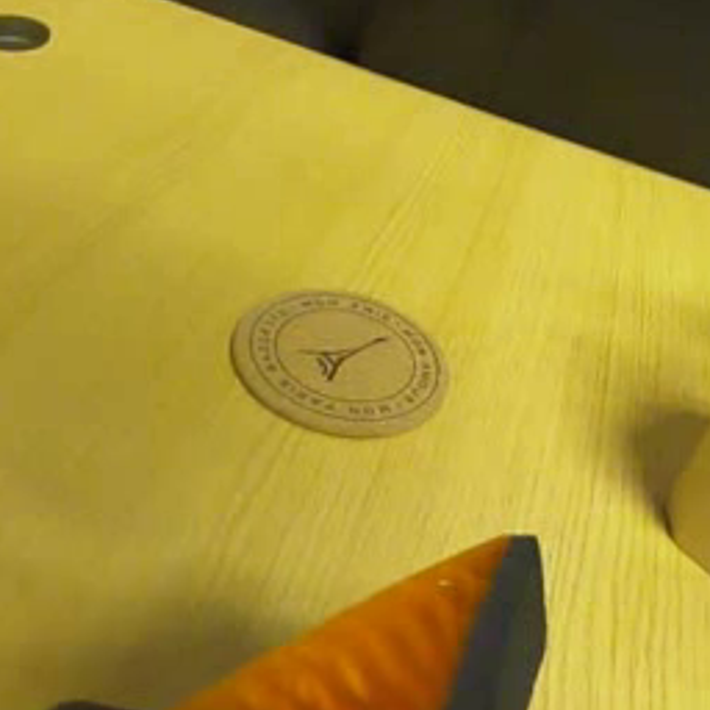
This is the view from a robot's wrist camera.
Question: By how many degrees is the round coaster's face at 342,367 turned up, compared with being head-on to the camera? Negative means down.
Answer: 45

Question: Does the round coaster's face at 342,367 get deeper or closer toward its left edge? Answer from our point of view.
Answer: closer

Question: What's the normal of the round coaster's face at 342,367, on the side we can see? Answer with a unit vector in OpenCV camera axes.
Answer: (0.19, -0.70, -0.68)

